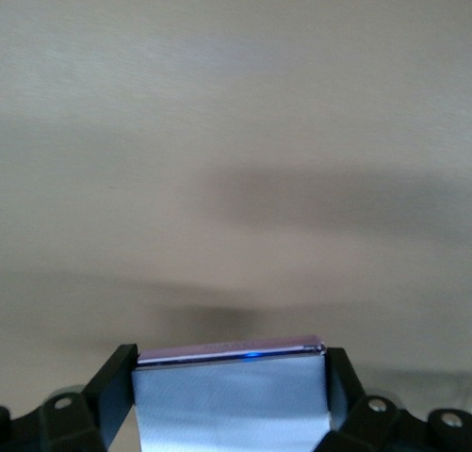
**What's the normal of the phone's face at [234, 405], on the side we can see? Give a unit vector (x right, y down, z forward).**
(-0.06, 0.09, -0.99)

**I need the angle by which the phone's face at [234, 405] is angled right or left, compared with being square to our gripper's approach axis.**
0 degrees

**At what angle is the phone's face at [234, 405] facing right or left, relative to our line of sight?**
4 degrees left

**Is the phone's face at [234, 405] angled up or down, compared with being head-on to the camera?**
down

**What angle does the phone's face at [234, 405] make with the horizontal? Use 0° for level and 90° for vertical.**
9 degrees

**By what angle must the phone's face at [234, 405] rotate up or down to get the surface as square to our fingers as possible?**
turn it 1 degree down

